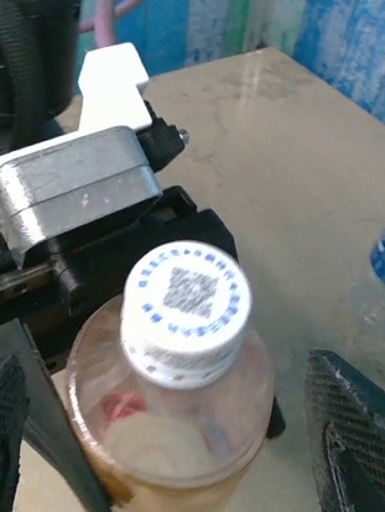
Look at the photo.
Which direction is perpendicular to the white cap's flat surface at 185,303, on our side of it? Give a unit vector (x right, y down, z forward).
x=0.16, y=-0.53, z=-0.83
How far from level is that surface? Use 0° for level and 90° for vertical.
8°
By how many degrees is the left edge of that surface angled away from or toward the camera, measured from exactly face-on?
toward by 10°
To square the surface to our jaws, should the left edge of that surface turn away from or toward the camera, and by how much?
turn it away from the camera by 8°
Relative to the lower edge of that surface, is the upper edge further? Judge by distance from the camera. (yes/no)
yes
